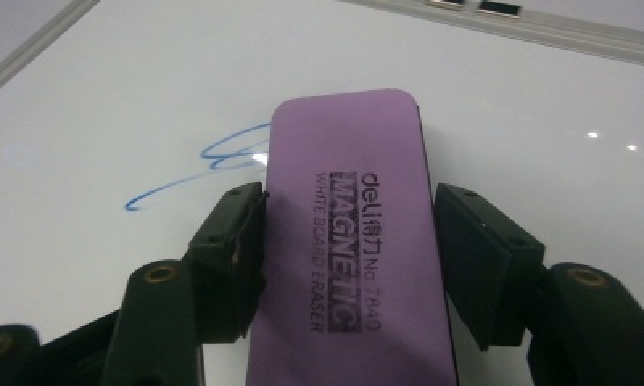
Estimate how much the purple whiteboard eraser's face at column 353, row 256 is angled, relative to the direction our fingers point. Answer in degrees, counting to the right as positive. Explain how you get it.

Normal (right, down, forward): [-0.13, -0.41, -0.90]
Fingers: [-0.03, -0.31, 0.95]
Result: -12

